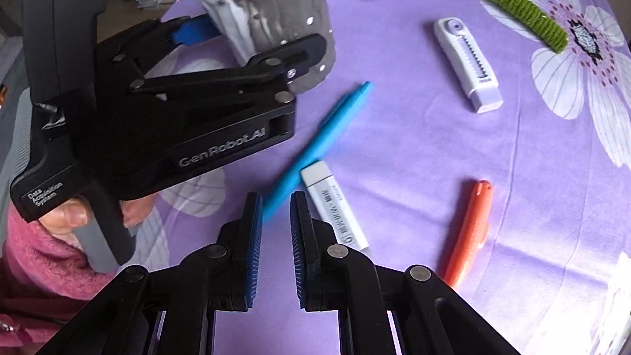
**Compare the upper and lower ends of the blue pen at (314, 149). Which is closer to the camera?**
Lower

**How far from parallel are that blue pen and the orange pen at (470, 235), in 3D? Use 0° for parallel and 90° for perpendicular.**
14°

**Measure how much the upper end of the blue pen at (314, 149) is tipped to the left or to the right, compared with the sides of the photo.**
Right by 39°

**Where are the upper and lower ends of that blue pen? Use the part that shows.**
(367, 80) and (257, 216)

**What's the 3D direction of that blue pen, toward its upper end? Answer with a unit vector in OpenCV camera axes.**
x=0.62, y=-0.77, z=0.11

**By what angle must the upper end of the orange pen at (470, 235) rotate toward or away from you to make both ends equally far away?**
Turn it toward me by 7°

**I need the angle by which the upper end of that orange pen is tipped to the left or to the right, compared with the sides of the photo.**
Right by 20°

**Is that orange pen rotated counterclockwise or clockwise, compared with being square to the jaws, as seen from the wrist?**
CW

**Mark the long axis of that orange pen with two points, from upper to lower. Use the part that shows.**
(487, 180) and (449, 287)

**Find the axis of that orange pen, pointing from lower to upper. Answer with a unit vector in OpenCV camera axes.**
x=0.41, y=-0.90, z=0.11

